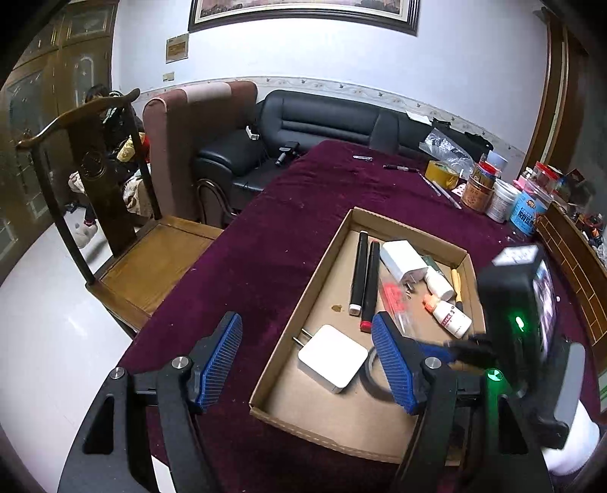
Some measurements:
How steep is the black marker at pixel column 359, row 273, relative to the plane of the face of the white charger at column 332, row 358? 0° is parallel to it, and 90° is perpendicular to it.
1 degree

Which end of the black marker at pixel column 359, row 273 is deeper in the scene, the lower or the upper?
upper

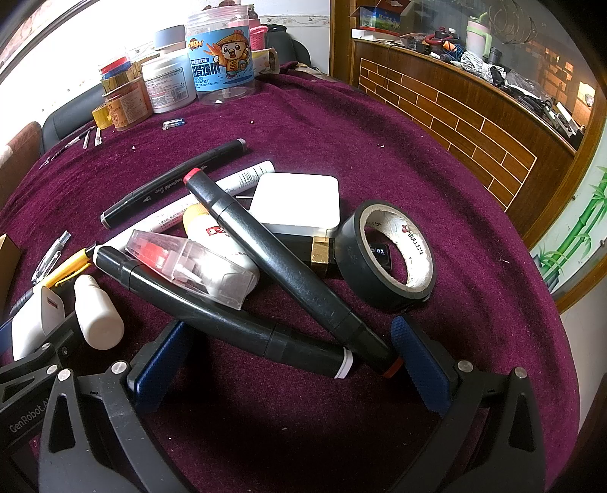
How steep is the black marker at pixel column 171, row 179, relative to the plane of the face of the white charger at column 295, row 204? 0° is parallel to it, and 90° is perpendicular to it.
0 degrees

